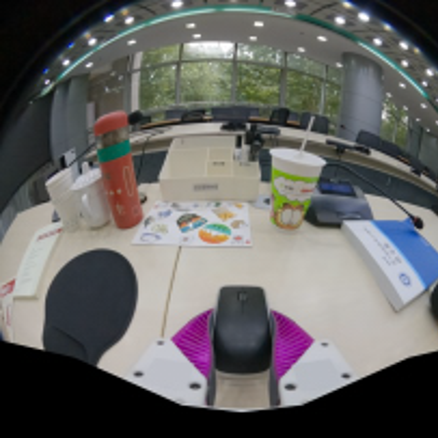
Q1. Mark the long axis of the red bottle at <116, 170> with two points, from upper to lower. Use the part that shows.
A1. <110, 113> and <131, 227>

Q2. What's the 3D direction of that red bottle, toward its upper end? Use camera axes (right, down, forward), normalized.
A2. [-0.03, -0.85, -0.53]

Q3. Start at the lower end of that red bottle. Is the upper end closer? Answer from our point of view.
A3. Yes.

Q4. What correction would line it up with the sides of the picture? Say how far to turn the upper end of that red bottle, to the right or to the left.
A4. Turn it 10° right.

